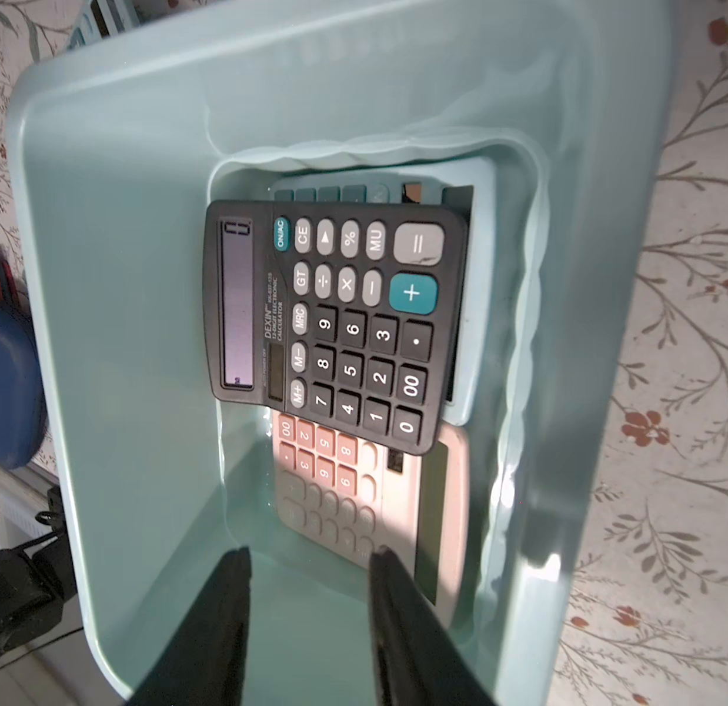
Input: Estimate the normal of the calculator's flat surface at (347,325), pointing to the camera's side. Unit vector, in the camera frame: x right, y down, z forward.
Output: [-0.35, 0.25, -0.90]
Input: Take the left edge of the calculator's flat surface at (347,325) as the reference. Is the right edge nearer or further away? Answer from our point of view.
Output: nearer
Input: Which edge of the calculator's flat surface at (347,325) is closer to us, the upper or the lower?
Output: upper
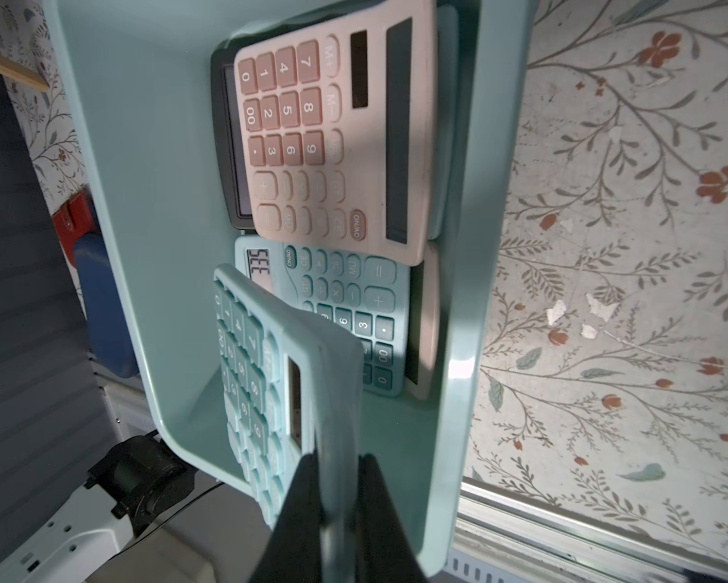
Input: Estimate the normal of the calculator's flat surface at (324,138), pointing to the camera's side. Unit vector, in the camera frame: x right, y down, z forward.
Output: [-0.49, 0.33, -0.81]
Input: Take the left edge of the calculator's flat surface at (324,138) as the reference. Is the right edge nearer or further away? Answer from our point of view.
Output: nearer
